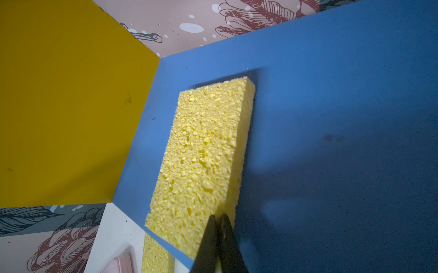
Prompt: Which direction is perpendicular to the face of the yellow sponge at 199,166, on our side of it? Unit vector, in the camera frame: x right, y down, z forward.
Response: x=-0.52, y=-0.30, z=-0.80

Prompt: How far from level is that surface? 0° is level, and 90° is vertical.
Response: 1 degree.

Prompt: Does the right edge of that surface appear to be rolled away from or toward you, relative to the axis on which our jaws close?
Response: Toward.

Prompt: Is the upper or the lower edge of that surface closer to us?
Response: Lower.

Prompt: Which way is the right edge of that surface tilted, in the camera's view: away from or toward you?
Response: Toward.

